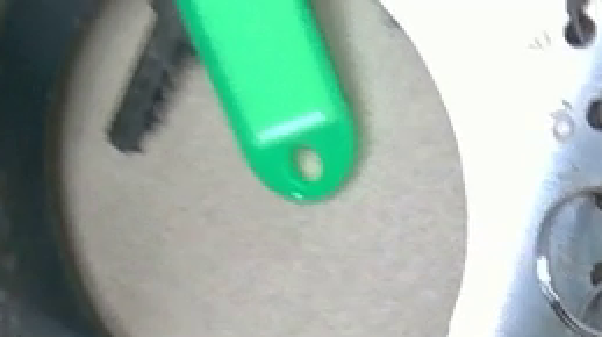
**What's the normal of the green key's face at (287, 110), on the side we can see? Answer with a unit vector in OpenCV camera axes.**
(-0.46, 0.34, -0.82)

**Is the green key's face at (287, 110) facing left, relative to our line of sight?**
yes

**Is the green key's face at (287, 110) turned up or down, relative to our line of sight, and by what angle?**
down by 20 degrees

